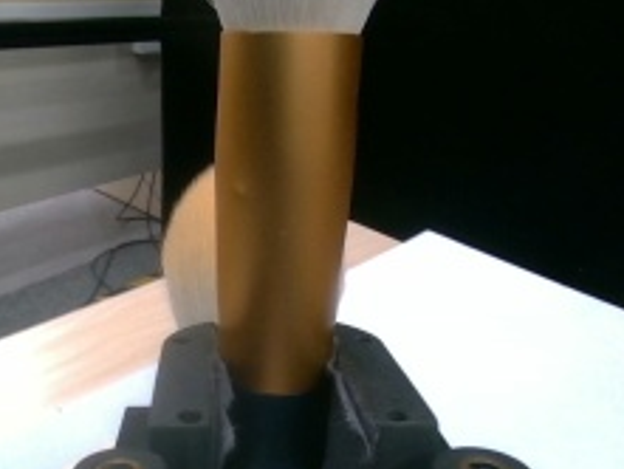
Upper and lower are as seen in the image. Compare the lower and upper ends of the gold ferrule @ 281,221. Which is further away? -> Lower.
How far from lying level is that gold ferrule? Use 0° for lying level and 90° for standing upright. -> 76°.
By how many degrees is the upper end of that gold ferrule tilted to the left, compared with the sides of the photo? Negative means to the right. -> -4
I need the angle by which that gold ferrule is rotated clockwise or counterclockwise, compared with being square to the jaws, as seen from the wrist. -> CW by 2°.
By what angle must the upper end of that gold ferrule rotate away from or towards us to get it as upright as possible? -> Turn it towards us by 14°.
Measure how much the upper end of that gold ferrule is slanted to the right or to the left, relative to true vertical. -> Left by 3°.
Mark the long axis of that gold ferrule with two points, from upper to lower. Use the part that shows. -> 294,31 and 270,392
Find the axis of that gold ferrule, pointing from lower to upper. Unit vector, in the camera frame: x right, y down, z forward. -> [0.07, -0.98, -0.18]
